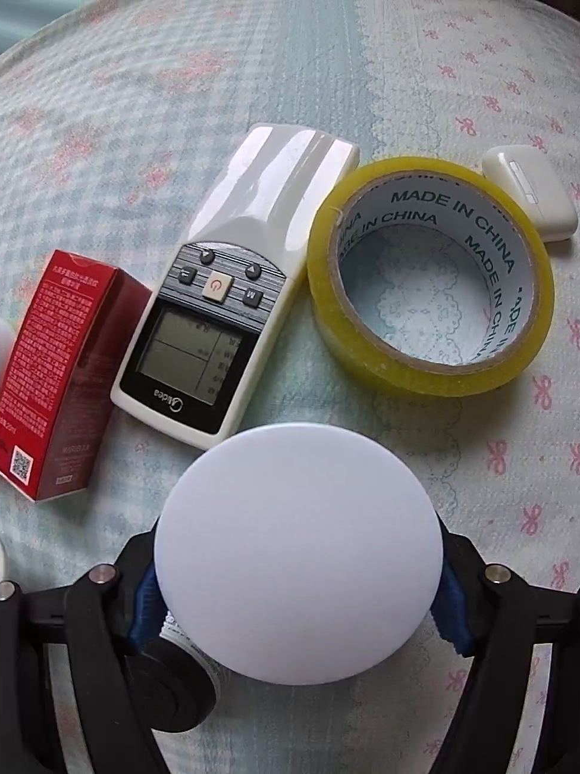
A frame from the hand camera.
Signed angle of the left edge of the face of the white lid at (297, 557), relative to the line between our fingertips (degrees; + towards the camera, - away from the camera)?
-2
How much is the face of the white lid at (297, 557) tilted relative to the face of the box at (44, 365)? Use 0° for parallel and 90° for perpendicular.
5 degrees
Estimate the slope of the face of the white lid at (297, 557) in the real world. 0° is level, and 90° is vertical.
6 degrees
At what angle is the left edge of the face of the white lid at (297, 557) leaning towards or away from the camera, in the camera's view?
2 degrees away
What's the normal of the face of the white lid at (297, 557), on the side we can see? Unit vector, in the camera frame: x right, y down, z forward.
x=-0.05, y=-0.17, z=-0.98
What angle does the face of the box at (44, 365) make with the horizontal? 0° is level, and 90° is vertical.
1 degree
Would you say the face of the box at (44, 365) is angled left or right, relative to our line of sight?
left
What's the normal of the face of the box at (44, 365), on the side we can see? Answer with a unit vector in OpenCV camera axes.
x=-0.07, y=-0.08, z=-0.99
